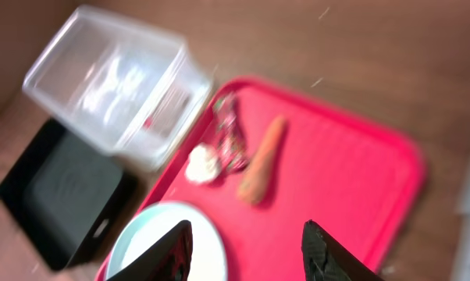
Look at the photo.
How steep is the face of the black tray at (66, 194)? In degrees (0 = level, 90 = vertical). 1°
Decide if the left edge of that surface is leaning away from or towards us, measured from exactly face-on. away
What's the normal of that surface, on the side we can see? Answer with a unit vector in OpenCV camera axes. x=-0.37, y=-0.35, z=-0.86
